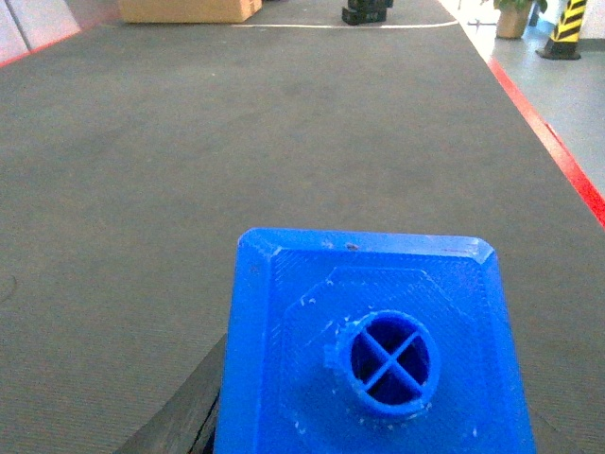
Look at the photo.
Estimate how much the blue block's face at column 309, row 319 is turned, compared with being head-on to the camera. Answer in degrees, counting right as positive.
3

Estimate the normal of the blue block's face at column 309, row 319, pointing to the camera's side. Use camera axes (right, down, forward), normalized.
[0.04, -0.31, -0.95]

